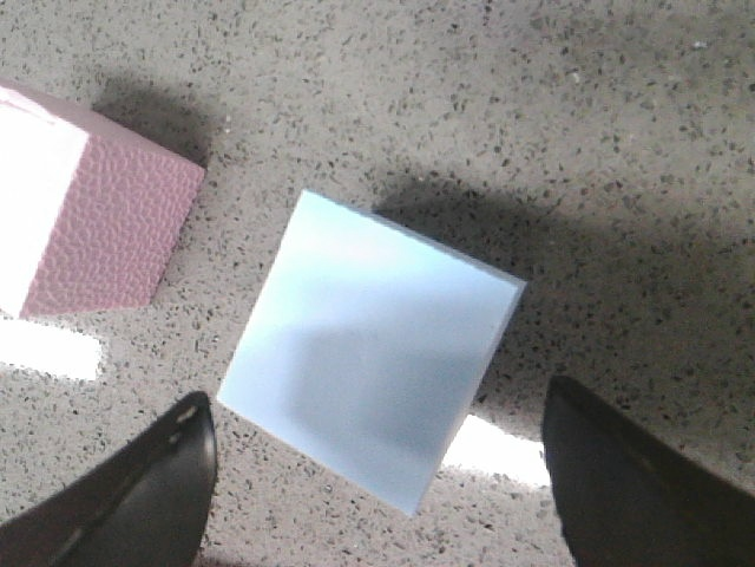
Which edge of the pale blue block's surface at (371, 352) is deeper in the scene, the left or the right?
the left edge
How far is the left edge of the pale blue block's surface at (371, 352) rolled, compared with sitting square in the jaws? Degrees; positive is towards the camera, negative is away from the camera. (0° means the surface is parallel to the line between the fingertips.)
-16
